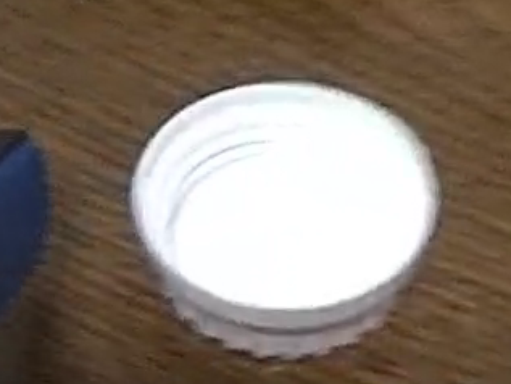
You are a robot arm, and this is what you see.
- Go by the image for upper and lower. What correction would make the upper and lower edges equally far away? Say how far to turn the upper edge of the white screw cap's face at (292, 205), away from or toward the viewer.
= turn it 36° toward the viewer
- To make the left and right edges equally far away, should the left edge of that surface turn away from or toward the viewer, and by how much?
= 0°
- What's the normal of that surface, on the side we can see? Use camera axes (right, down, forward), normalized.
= [-0.02, -0.59, -0.80]
